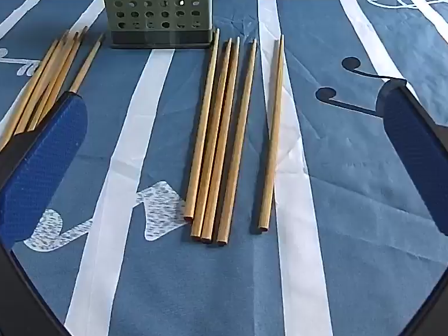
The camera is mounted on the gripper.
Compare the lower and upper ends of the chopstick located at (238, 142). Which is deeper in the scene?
Upper
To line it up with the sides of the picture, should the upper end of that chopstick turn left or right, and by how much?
Turn it left by 9°
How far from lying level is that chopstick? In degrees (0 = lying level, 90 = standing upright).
1°
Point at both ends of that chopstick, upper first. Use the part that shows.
(254, 39) and (221, 243)
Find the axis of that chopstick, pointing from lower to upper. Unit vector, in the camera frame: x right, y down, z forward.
[0.14, -0.77, 0.62]
